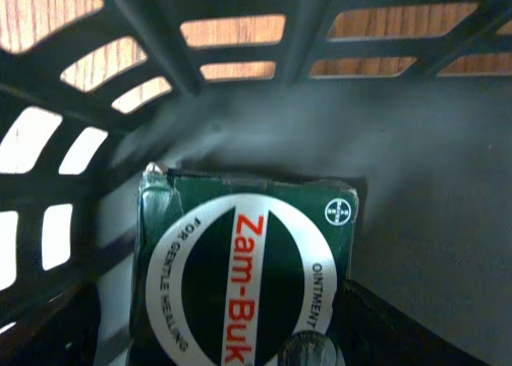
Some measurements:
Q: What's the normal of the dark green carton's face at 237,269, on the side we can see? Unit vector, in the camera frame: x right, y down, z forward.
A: (0.08, 0.02, -1.00)
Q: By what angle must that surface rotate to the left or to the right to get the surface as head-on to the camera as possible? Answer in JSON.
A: {"turn": "left", "degrees": 1}
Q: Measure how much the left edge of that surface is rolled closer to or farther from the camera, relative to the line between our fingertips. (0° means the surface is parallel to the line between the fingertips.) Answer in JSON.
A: {"direction": "farther", "degrees": 3}
